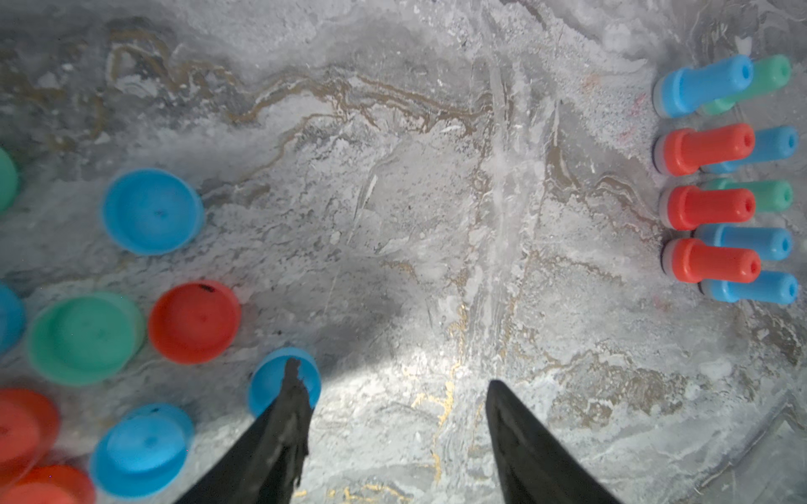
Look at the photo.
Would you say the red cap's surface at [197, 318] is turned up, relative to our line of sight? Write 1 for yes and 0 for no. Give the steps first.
Normal (right, down, forward): (0.28, 0.07, -0.96)
Result: 0

